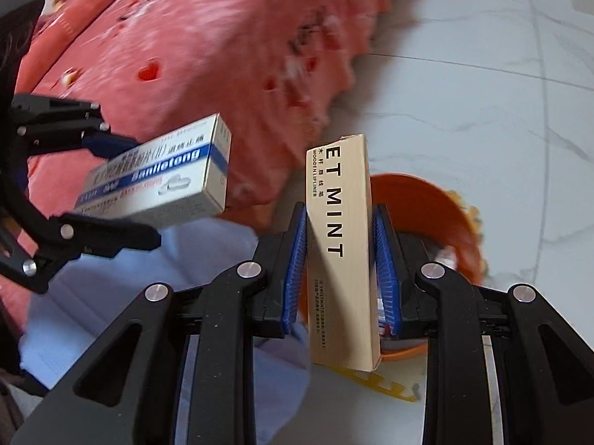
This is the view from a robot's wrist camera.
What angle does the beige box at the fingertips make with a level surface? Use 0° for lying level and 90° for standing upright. 15 deg
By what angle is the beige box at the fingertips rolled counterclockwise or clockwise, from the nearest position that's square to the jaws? Counterclockwise by 1 deg
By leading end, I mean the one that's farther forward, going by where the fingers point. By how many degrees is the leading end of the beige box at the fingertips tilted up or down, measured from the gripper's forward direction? Up by 54 deg
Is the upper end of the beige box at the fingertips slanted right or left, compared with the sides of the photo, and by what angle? Left by 1 deg
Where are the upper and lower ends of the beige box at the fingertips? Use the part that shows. (337,135) and (340,372)
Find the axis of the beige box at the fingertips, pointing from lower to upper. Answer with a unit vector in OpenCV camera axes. [0.02, -1.00, 0.09]
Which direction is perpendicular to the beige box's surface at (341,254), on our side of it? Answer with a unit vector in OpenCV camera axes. [-0.55, -0.08, -0.83]
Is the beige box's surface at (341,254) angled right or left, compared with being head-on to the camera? Left
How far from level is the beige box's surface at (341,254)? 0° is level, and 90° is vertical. 19 deg
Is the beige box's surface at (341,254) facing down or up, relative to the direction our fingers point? Up
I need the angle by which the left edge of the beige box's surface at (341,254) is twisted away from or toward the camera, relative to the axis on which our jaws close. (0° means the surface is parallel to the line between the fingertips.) Away from the camera by 26 deg
